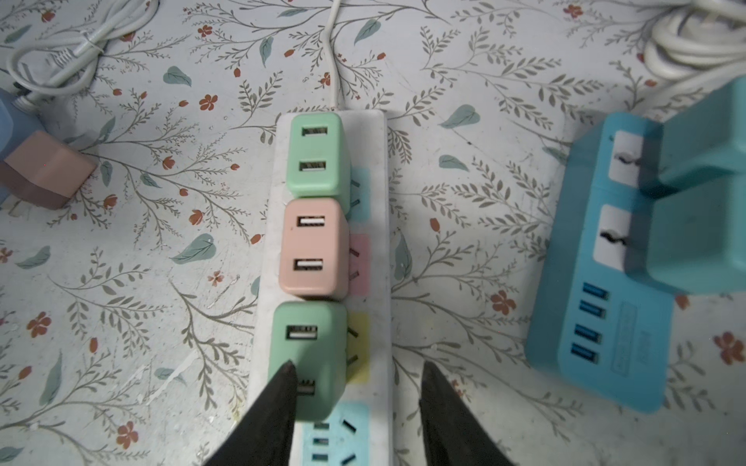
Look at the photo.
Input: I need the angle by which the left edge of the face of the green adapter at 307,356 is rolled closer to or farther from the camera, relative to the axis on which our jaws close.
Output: Farther by 4 degrees
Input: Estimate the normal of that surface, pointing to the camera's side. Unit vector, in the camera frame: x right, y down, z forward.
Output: (0.00, -0.26, -0.97)
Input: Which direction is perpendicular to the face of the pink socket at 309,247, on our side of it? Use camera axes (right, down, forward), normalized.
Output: (-0.03, -0.27, -0.96)
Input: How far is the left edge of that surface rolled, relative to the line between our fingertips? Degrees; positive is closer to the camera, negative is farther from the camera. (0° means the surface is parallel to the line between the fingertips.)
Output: -5
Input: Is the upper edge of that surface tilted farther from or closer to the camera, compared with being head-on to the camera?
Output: Farther
